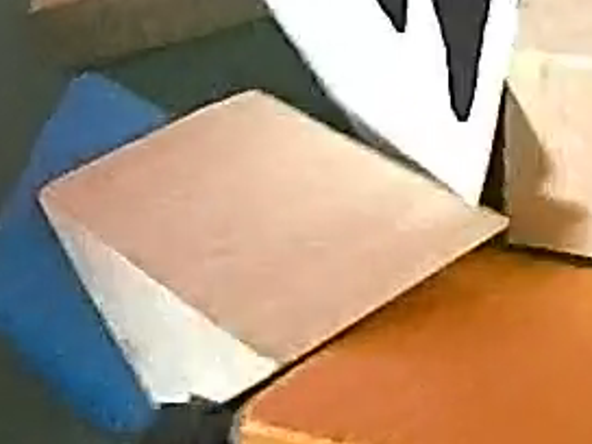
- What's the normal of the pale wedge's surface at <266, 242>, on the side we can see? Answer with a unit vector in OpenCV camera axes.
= x=-0.02, y=-0.74, z=-0.68
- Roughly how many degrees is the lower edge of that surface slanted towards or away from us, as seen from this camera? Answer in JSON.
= {"direction": "towards", "degrees": 47}
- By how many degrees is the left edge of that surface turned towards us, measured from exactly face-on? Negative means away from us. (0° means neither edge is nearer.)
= -3
